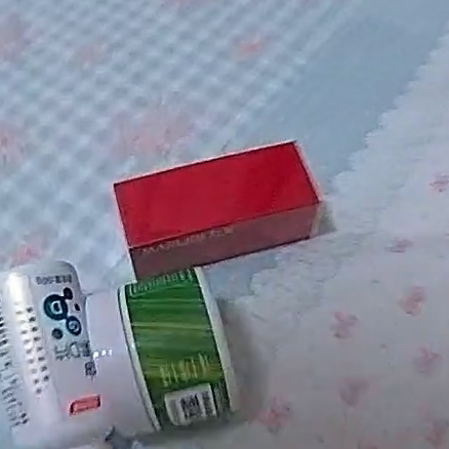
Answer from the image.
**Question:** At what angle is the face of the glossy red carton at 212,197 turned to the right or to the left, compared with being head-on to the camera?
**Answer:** left by 2 degrees

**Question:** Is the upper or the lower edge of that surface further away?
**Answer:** upper

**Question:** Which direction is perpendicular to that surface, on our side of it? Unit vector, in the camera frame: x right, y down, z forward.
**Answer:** (-0.01, -0.50, -0.87)

